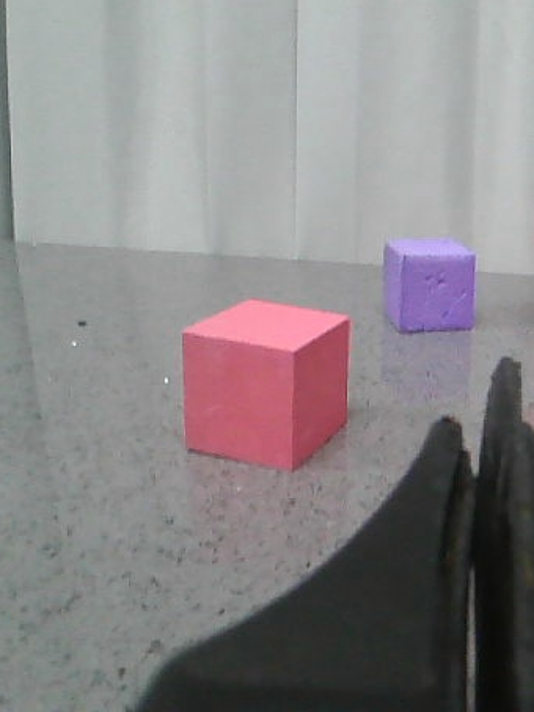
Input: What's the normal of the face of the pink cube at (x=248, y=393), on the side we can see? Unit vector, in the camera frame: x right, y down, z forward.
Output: (-0.52, 0.29, -0.80)
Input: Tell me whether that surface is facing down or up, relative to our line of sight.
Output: down
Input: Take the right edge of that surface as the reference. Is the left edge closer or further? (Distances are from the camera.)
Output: further
